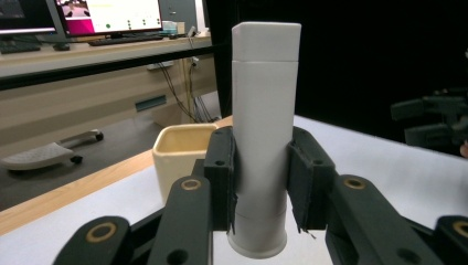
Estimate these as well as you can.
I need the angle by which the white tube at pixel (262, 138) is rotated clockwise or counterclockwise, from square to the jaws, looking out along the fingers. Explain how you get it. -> Ends: upper (265, 22); lower (258, 258)
Axis, lower to upper (right, down, forward): [0.00, -0.97, -0.25]
Fingers: [0.00, -0.30, 0.95]
Result: 0°.
